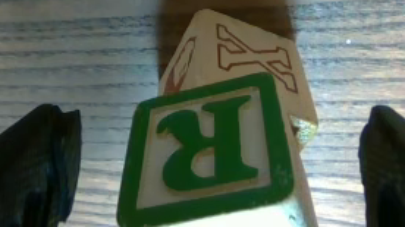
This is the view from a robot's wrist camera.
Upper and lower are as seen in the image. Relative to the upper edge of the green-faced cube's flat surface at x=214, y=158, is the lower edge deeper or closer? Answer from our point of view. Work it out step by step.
Normal (right, down, forward): (-0.31, -0.66, -0.68)
Result: Closer.
